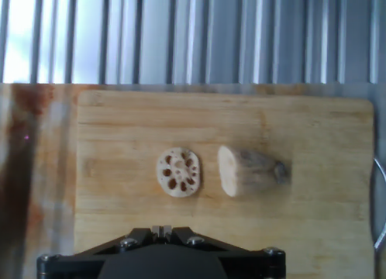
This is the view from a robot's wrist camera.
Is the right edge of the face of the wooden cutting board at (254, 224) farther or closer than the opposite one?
farther
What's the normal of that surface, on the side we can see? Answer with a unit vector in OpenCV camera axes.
(0.08, -0.04, -1.00)
